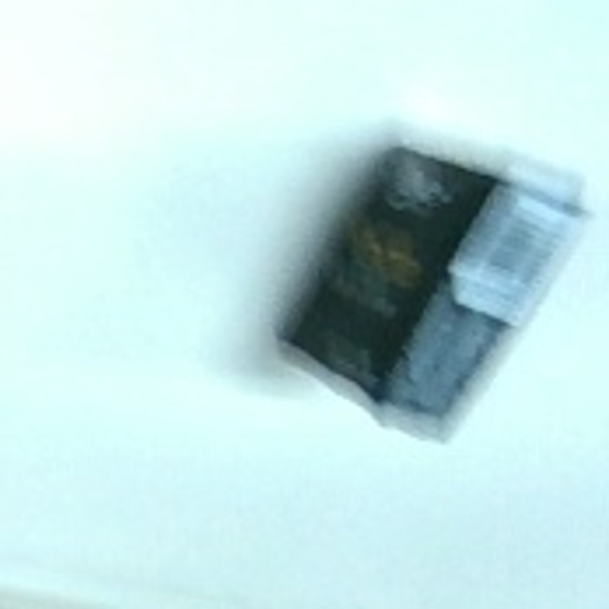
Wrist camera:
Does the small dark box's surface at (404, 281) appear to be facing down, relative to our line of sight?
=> no
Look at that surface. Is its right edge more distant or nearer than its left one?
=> nearer
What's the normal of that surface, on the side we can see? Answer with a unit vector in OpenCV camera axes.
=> x=-0.70, y=-0.32, z=-0.64
